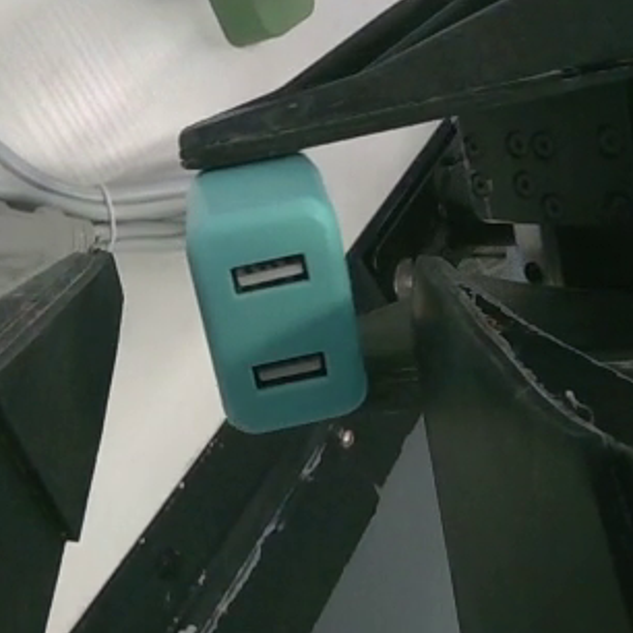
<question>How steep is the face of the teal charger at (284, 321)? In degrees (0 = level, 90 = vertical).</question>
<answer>45 degrees.</answer>
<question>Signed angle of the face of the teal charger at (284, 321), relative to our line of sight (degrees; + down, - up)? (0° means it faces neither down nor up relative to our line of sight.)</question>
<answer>23</answer>
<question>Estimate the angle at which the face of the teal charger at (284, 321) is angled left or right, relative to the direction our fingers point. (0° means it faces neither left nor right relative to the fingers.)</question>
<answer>Right by 7 degrees.</answer>
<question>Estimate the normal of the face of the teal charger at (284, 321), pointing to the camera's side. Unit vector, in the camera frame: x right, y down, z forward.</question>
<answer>[0.12, 0.39, -0.91]</answer>
